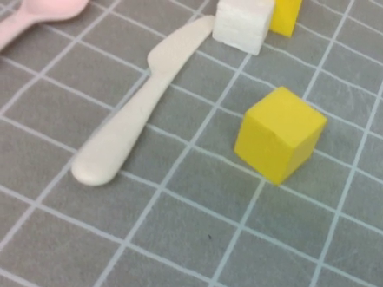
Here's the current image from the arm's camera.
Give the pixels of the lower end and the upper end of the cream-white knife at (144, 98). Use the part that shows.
(85, 185) and (203, 8)
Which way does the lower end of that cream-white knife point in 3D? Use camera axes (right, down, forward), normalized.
[-0.34, 0.63, -0.70]
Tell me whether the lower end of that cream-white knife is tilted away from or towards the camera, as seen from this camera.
Towards
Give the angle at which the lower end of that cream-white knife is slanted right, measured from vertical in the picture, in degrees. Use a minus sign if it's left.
-34
